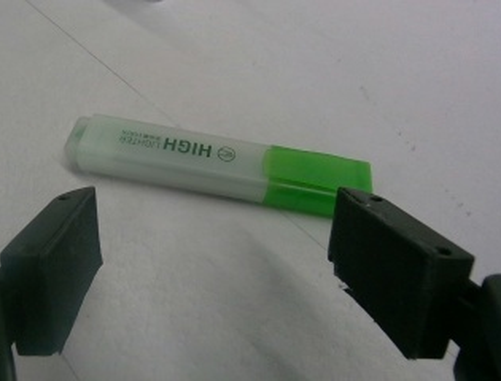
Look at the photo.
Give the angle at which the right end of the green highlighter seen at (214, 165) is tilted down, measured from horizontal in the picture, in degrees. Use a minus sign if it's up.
11
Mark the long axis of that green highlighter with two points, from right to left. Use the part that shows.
(370, 196) and (67, 136)
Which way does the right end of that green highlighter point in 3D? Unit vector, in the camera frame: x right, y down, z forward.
(0.97, 0.20, 0.12)
